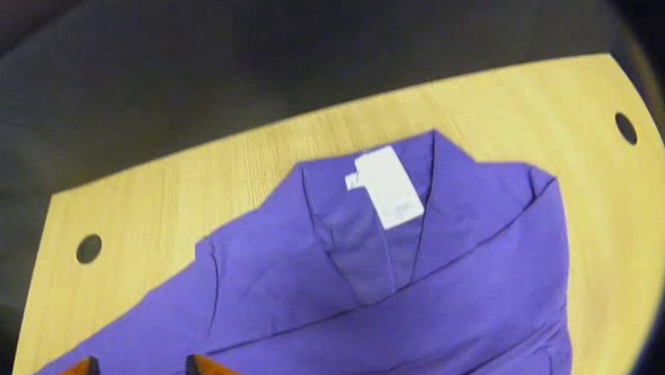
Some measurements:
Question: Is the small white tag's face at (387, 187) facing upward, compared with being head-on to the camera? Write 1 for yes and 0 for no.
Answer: 1

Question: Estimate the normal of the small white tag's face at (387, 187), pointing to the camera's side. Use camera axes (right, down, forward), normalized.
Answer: [-0.17, -0.40, -0.90]

